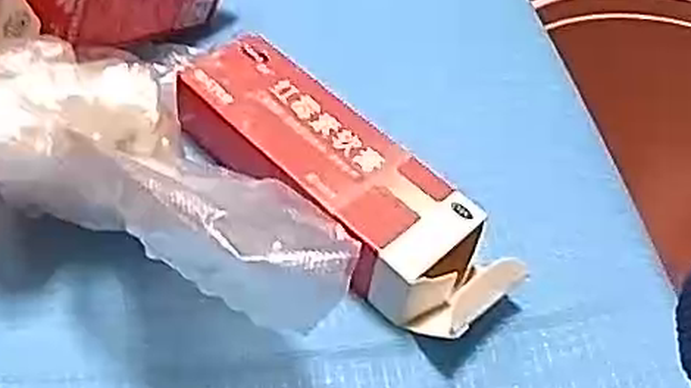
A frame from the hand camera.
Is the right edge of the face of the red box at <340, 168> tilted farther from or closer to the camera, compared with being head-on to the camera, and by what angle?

Farther by 6 deg.

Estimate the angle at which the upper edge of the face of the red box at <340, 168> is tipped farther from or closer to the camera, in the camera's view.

Farther by 39 deg.

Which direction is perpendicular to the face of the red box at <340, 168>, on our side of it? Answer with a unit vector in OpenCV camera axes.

(0.08, -0.60, -0.79)

